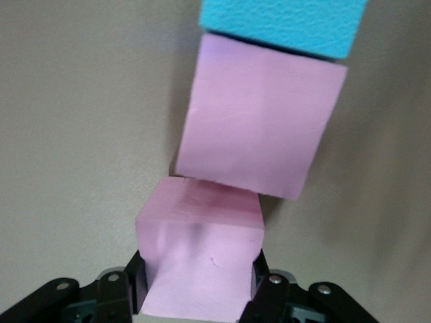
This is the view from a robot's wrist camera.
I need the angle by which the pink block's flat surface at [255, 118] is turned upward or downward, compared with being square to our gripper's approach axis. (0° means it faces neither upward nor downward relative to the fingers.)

16 degrees down

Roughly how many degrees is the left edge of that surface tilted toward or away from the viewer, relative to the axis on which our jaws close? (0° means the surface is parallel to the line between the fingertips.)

2 degrees away

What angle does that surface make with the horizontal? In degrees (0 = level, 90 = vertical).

0 degrees

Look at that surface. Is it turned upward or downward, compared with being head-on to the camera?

Down

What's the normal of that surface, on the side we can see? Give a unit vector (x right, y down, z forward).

[-0.03, 0.34, -0.94]

